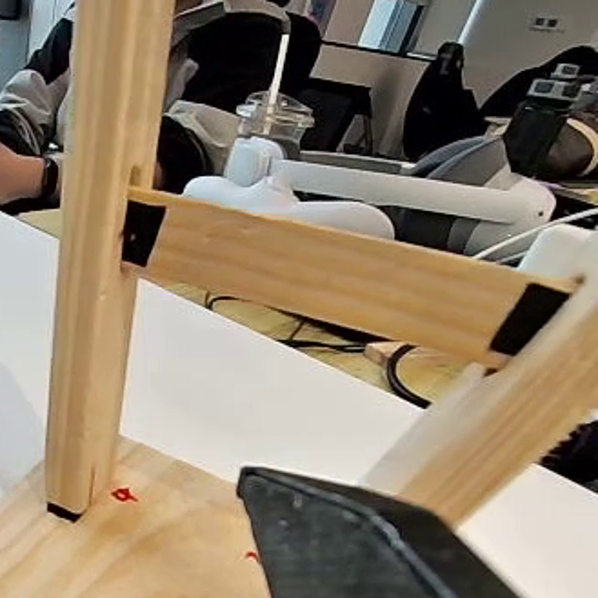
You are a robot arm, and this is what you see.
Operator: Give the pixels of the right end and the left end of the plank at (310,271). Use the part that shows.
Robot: (547,334) and (121,223)
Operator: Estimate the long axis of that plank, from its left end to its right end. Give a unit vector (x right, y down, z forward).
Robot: x=0.94, y=0.34, z=-0.02
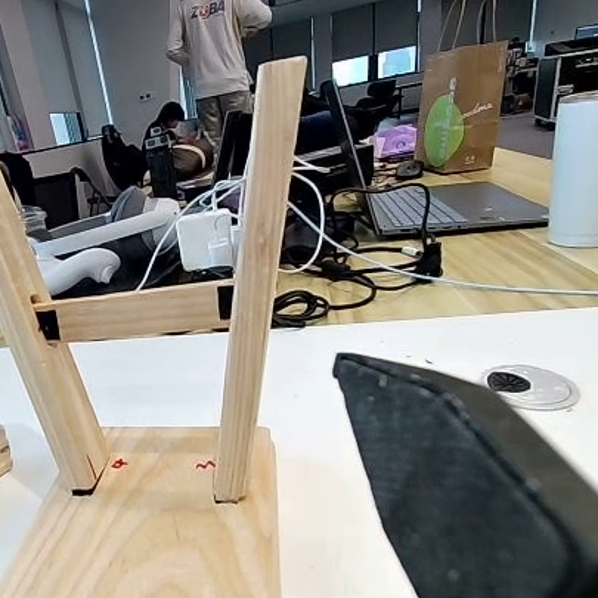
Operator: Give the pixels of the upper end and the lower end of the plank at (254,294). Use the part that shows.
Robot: (286,56) and (227,503)
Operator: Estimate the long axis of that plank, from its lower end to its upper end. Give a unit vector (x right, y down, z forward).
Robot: x=0.14, y=-0.97, z=-0.21
